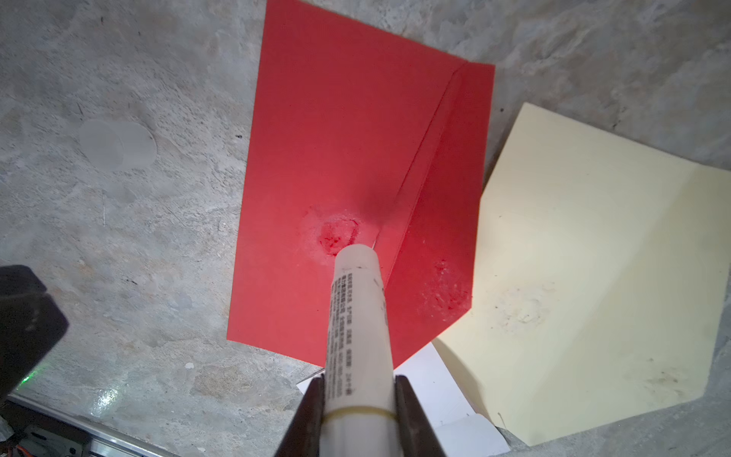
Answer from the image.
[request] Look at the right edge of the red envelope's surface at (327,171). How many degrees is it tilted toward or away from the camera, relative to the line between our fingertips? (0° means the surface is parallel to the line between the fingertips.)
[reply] 5 degrees toward the camera
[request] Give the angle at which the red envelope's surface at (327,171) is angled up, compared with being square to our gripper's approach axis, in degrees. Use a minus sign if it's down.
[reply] 5
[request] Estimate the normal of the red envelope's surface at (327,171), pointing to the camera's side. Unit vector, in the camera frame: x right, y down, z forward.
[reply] x=-0.03, y=0.30, z=-0.95
